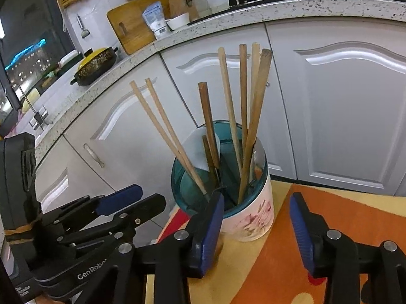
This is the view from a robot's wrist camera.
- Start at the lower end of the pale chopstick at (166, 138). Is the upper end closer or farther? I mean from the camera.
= closer
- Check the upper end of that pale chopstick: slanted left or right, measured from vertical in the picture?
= left
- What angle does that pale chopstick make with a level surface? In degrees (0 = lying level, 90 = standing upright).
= 77 degrees
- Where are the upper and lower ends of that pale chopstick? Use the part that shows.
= (130, 82) and (207, 193)
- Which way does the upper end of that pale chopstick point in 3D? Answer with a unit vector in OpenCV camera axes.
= [-0.51, -0.76, -0.41]
